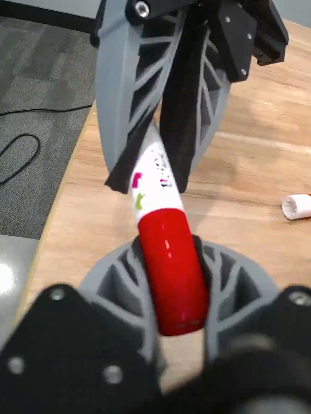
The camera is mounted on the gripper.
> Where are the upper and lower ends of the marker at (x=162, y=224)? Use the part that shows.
(x=141, y=124) and (x=186, y=333)
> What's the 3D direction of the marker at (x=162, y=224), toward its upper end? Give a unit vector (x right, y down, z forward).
[-0.19, -0.92, 0.35]
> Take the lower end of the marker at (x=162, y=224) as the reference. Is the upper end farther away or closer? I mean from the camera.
farther away
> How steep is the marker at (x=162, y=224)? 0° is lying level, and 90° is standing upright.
10°
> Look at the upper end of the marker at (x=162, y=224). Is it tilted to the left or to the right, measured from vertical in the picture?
to the left
